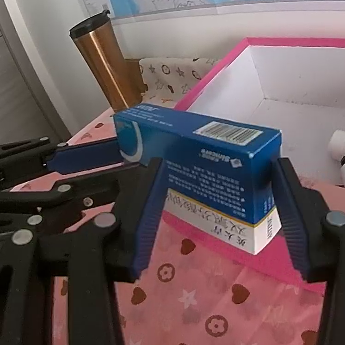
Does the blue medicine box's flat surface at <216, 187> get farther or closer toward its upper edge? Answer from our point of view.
Closer.
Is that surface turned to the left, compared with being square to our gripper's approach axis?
Yes.
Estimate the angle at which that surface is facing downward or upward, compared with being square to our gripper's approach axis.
Downward by 5 degrees.
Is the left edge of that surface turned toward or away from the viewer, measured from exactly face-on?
Away from the viewer.
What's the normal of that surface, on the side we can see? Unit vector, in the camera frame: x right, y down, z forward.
[-0.71, 0.45, -0.54]
